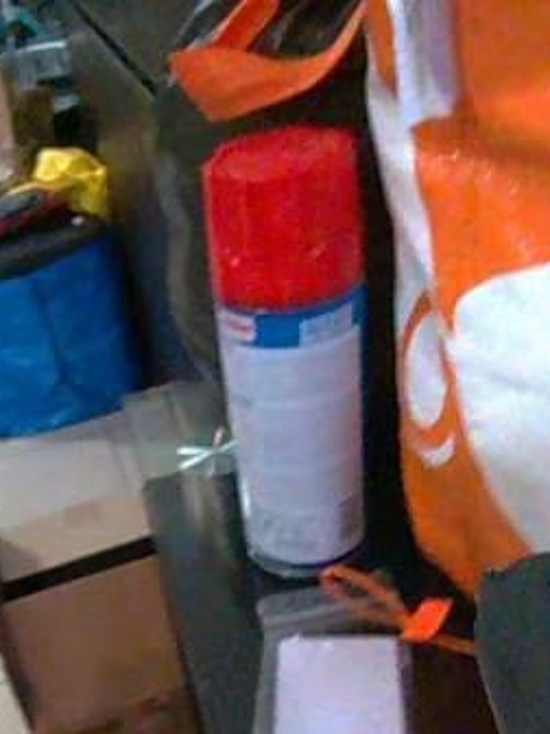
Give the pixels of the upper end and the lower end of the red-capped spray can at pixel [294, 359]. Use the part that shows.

[284, 127] and [302, 573]

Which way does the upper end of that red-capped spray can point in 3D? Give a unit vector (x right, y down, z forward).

(-0.06, -0.87, -0.49)

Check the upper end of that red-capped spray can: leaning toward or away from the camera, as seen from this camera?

Toward.

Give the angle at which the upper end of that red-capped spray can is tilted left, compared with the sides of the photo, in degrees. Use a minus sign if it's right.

2

